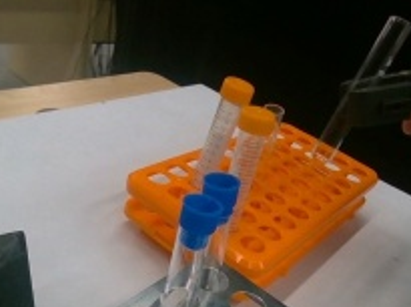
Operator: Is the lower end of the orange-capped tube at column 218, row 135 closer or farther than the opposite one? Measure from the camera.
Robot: Farther.
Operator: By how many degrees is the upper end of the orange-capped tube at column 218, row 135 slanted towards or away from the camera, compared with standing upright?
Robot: 0 deg.
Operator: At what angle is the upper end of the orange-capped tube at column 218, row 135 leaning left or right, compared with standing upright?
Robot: Right by 5 deg.
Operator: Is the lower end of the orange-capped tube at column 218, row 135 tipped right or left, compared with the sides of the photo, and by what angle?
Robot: Left by 23 deg.
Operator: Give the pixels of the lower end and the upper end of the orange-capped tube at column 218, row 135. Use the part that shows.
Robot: column 196, row 188 and column 242, row 79
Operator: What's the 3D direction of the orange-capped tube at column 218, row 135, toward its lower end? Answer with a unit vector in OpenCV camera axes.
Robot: [-0.34, 0.83, 0.44]
